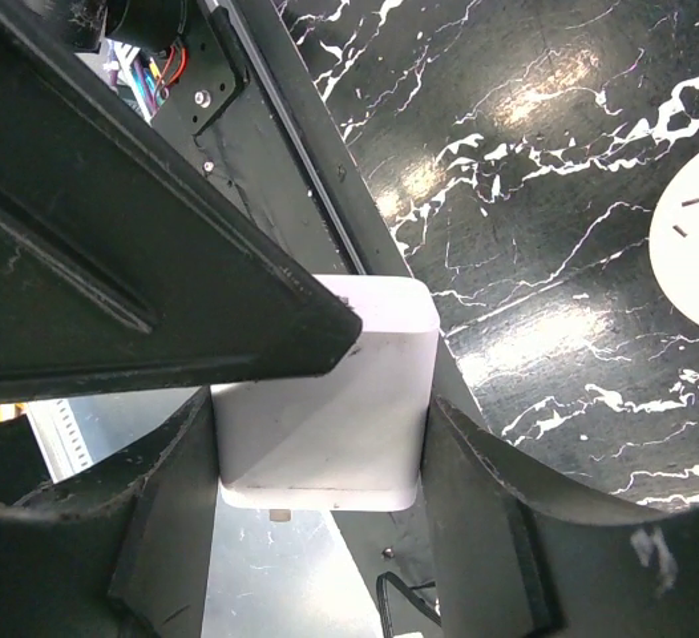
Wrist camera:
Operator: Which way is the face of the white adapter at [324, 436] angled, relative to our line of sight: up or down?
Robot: Down
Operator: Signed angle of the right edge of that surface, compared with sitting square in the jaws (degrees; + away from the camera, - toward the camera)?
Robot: 0
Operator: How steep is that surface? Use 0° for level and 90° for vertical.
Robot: 36 deg
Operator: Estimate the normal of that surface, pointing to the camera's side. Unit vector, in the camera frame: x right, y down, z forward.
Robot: (0.03, 0.41, -0.91)
